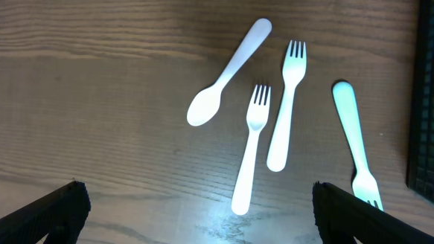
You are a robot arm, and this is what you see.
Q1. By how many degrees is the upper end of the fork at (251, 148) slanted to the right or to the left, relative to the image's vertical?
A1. 11 degrees right

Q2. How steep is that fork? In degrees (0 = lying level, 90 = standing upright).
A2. 1 degree

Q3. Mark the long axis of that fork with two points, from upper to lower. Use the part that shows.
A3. (263, 85) and (238, 214)

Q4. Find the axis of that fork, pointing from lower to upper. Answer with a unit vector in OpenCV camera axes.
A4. (0.19, -0.98, -0.05)

